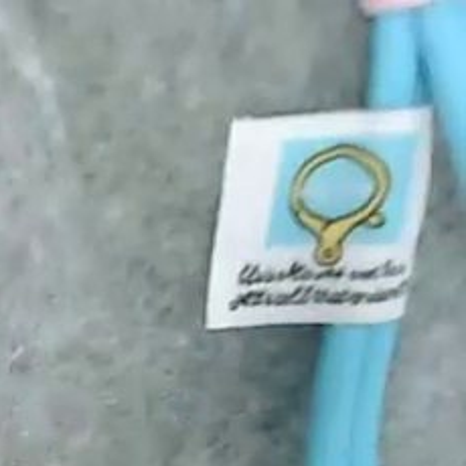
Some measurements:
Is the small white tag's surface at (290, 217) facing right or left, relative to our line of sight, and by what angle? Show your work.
Normal (right, down, forward): [0.40, 0.17, -0.90]
Result: 27 degrees right.
